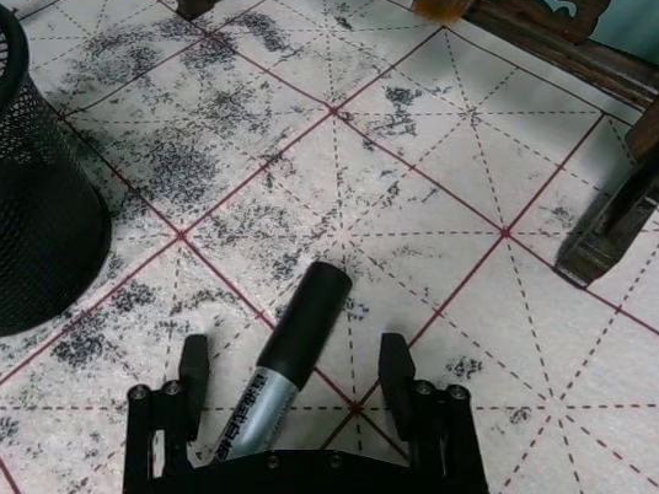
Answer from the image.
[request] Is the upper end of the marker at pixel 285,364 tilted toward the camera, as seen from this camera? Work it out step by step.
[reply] Ends: upper 337,268; lower 227,471
Axis, lower to upper (right, down, forward): x=0.44, y=-0.79, z=0.42
Result: nope
